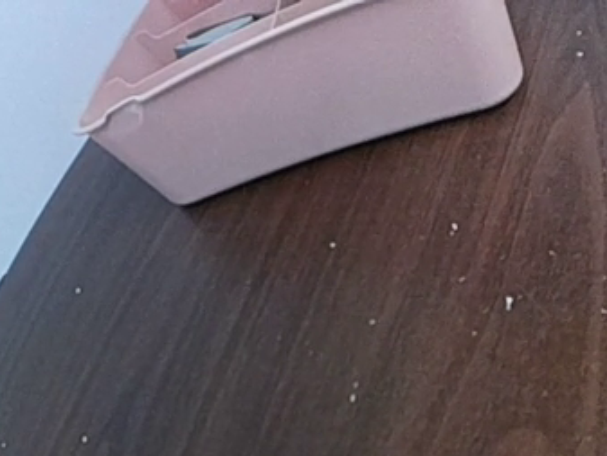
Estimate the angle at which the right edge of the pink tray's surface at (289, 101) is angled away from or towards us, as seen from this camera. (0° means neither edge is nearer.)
towards us by 8°
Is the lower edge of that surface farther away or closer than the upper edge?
farther away
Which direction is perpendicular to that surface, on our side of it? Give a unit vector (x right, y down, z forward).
(-0.10, 0.74, -0.67)
